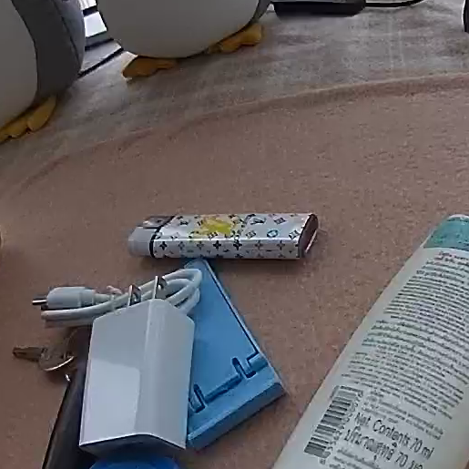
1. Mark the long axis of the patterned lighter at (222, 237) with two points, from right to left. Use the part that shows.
(318, 236) and (127, 240)
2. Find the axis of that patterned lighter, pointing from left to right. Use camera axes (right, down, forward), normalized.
x=0.89, y=-0.01, z=-0.45
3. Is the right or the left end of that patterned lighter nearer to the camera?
right
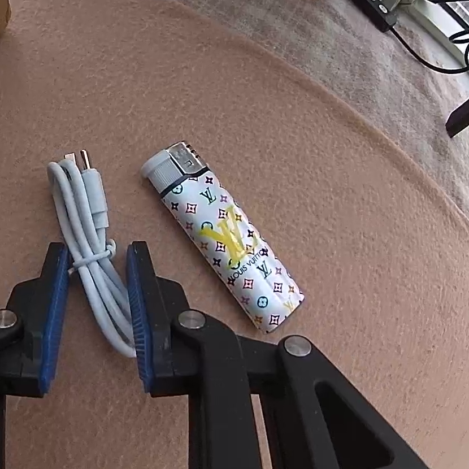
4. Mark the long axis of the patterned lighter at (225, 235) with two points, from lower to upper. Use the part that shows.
(284, 322) and (161, 149)
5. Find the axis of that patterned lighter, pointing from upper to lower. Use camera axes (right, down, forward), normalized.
x=0.59, y=0.80, z=0.03
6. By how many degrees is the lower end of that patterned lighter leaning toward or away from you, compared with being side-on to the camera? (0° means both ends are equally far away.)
1 degree away
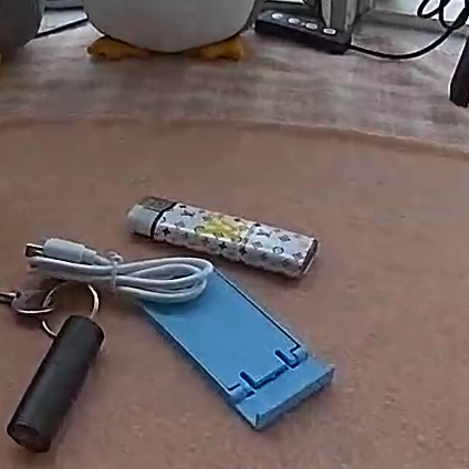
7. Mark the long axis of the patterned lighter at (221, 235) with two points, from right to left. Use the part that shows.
(313, 261) and (129, 211)
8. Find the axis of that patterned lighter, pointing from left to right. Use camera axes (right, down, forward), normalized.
x=0.92, y=0.25, z=-0.30
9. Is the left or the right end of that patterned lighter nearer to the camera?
right
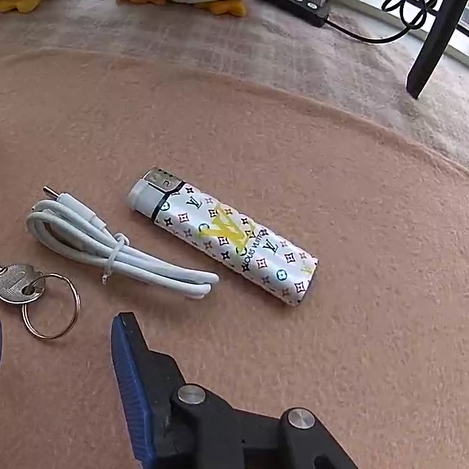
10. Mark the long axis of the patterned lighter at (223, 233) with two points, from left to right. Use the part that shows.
(134, 182) and (309, 288)
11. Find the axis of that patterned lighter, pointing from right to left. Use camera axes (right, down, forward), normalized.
x=-0.86, y=-0.50, z=0.07
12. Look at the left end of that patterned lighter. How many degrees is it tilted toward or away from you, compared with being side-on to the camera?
6 degrees away
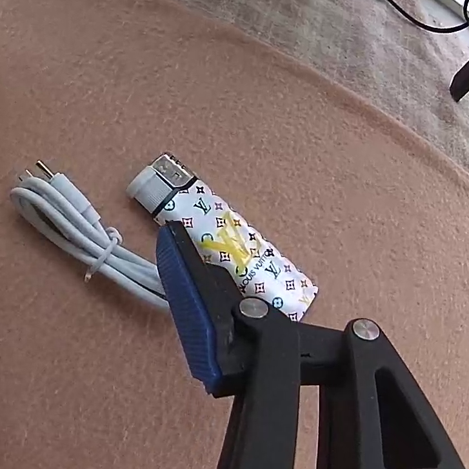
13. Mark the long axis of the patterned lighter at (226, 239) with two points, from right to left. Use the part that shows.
(308, 309) and (143, 168)
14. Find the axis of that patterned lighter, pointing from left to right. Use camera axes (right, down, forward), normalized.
x=0.76, y=0.64, z=0.10
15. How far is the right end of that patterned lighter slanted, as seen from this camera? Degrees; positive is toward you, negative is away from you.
-6
